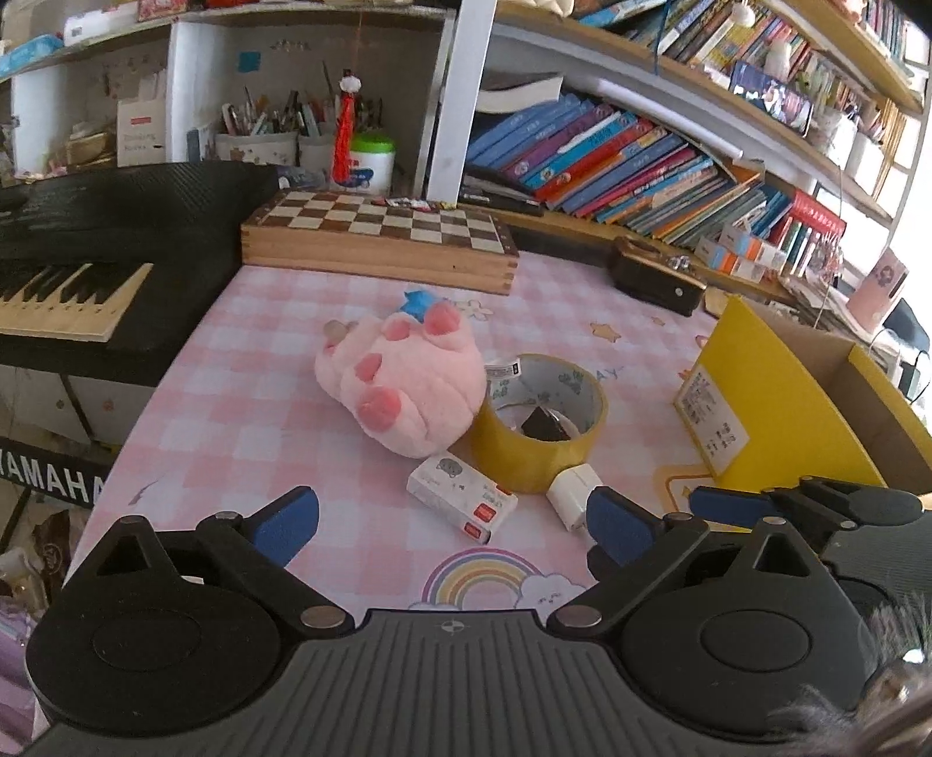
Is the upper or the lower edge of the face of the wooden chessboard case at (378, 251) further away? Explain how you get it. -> Normal (right, down, forward): [0.09, 0.54, -0.84]
Result: lower
